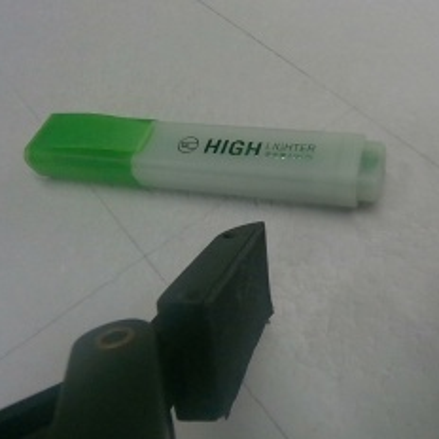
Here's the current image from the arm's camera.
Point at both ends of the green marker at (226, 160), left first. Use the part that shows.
(25, 138) and (383, 177)
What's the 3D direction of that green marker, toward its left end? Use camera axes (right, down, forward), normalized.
(-0.90, -0.12, 0.42)
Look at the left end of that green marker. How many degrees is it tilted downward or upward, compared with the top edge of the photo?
6 degrees up
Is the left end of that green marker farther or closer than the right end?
farther
